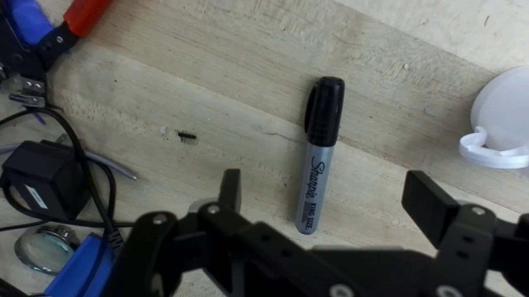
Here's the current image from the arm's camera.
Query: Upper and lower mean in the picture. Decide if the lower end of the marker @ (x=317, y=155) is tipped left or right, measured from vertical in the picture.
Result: Left.
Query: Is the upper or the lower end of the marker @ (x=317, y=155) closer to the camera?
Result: Upper.
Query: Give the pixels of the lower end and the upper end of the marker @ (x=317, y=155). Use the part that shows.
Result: (x=306, y=234) and (x=329, y=76)
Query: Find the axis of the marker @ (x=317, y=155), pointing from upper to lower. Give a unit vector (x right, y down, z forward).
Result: [-0.05, 0.90, 0.42]
